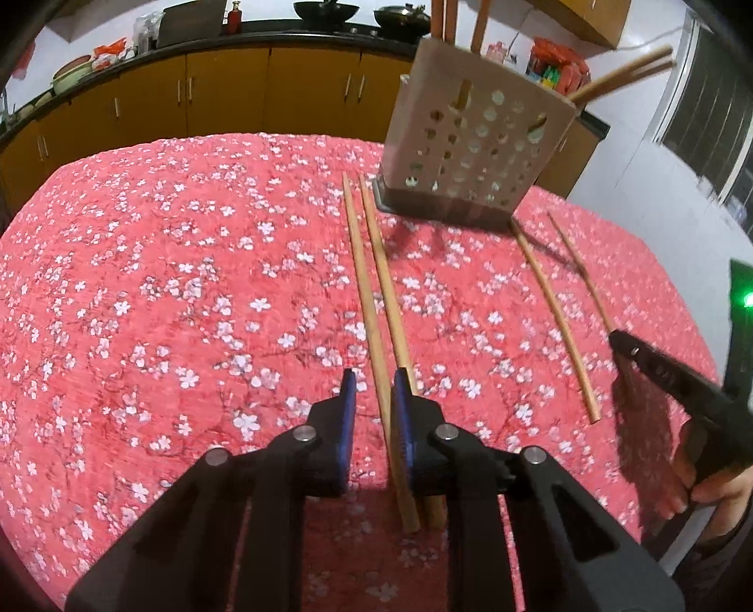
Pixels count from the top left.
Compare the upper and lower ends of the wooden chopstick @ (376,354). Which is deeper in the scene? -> the upper end
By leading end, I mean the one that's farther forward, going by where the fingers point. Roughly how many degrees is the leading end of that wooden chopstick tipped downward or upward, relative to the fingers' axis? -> upward by 40 deg
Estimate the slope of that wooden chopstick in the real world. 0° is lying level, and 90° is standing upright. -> 0 deg
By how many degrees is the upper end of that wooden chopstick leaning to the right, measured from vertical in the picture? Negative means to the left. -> -10
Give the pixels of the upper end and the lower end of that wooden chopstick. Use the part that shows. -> (344,172) and (409,533)
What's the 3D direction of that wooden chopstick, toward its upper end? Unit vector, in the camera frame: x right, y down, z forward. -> (-0.16, -0.81, 0.56)
